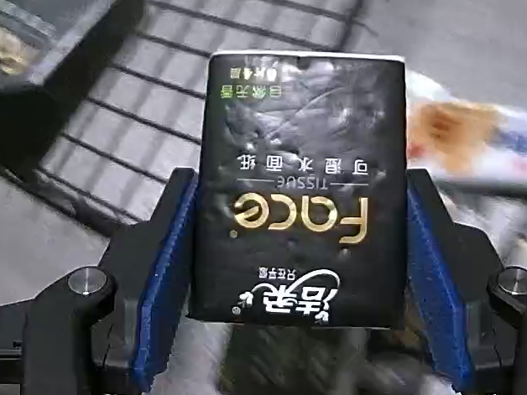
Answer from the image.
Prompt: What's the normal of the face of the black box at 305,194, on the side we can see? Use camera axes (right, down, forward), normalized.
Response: (-0.10, -0.10, -0.99)

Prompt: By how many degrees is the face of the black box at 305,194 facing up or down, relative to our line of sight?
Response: 6° up.

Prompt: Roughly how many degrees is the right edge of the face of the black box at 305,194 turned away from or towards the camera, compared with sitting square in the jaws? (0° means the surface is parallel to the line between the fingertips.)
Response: 2° towards the camera.

